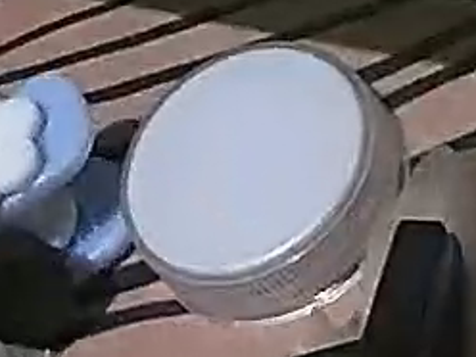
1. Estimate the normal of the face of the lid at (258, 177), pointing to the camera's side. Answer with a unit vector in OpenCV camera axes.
[-0.44, -0.50, -0.74]
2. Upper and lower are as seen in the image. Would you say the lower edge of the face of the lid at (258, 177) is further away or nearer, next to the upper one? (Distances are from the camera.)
nearer
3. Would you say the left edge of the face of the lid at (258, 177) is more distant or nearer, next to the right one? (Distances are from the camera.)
more distant
